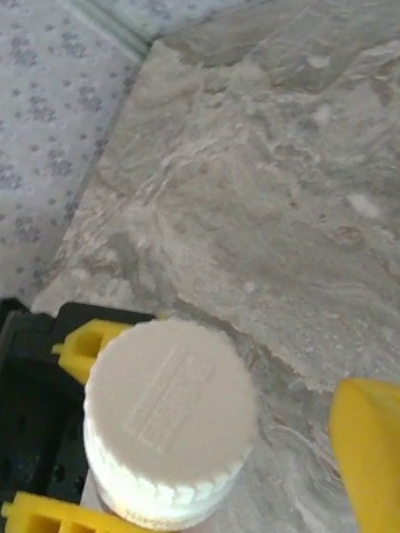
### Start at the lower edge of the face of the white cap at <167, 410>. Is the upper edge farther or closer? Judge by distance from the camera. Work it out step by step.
Normal (right, down, forward): x=0.14, y=-0.52, z=-0.84
Result: Farther

